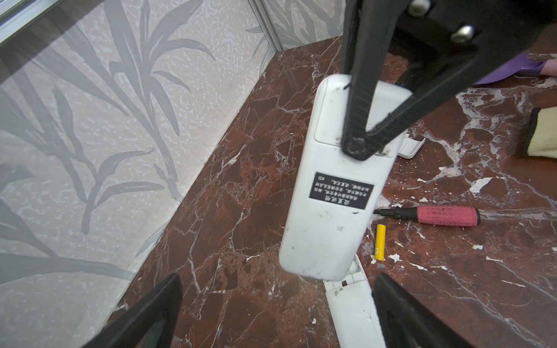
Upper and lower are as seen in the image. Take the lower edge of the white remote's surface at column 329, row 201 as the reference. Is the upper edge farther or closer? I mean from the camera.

Closer.

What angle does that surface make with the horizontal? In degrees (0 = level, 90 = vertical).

57 deg.

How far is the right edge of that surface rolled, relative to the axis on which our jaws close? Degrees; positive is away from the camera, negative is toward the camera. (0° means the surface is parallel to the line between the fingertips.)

-8

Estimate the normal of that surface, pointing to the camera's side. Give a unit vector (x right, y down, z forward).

x=-0.12, y=0.35, z=-0.93

